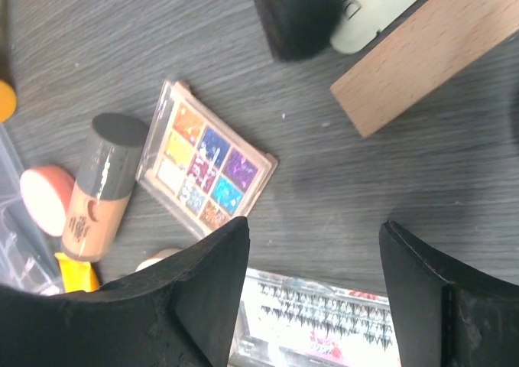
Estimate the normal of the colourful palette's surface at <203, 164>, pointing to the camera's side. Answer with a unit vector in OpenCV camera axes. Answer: [-0.56, 0.32, -0.77]
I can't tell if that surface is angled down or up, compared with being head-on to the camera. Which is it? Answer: down
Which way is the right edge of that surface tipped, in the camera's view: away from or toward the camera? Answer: toward
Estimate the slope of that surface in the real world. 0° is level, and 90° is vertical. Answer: 1°
